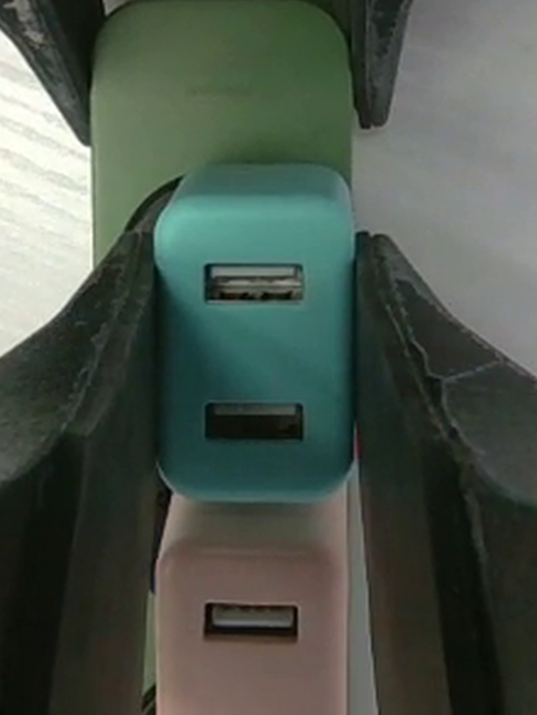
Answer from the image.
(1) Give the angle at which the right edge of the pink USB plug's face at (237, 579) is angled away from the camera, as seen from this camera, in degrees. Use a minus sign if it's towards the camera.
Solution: -2
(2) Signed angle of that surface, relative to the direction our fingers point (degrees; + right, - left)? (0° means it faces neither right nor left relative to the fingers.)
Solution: 0
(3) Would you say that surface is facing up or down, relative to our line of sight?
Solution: Down.
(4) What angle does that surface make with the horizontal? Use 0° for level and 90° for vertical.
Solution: 5 degrees.
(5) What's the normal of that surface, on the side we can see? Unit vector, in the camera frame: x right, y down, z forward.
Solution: x=0.00, y=0.35, z=-0.94
